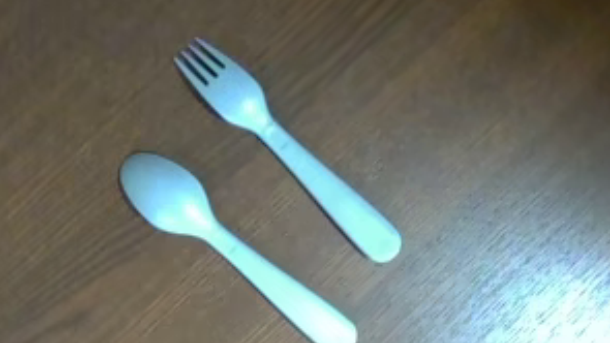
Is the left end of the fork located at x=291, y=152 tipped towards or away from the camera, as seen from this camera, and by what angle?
8° towards the camera
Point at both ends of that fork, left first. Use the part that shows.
x=185, y=47 and x=395, y=255
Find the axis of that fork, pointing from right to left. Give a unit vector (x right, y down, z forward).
[-0.70, -0.69, -0.16]
